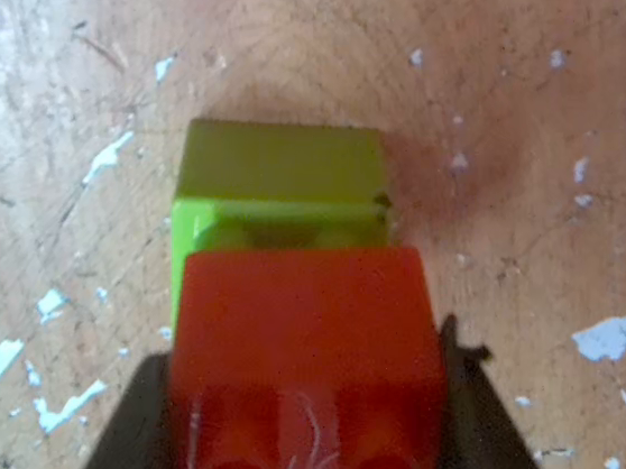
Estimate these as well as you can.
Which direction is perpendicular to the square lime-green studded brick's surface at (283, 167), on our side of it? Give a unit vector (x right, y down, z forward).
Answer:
x=0.06, y=-0.75, z=-0.66
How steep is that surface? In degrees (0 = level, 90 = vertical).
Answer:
87 degrees
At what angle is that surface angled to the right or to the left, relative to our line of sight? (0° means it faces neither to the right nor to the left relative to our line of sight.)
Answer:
4 degrees to the right
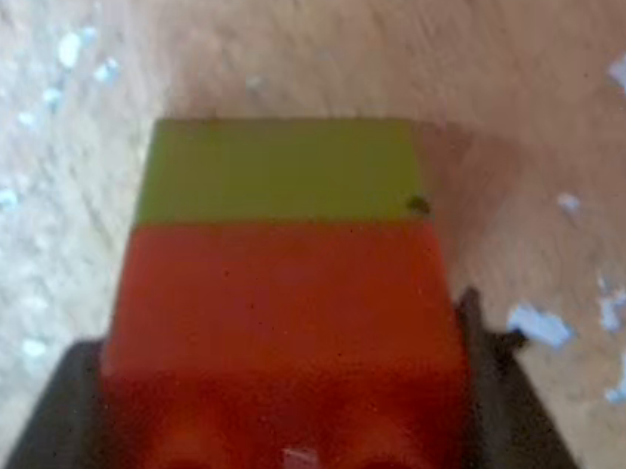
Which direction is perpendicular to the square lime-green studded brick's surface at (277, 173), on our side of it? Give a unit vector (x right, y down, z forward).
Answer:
x=0.02, y=-0.82, z=-0.57
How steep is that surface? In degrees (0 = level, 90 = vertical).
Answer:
90 degrees
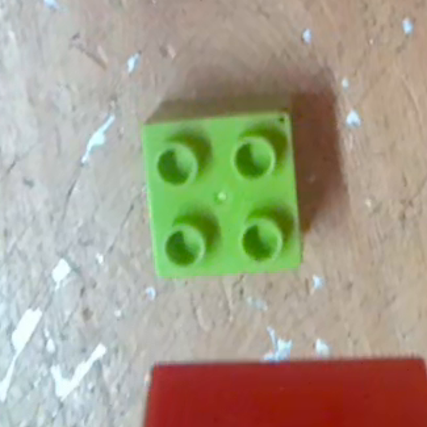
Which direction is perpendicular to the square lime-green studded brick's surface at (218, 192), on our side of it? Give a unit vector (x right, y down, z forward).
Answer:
x=-0.16, y=0.26, z=-0.95
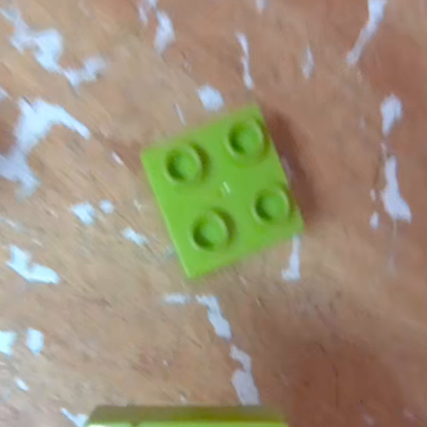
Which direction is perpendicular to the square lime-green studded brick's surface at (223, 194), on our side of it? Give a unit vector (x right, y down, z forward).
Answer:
x=0.13, y=-0.21, z=-0.97
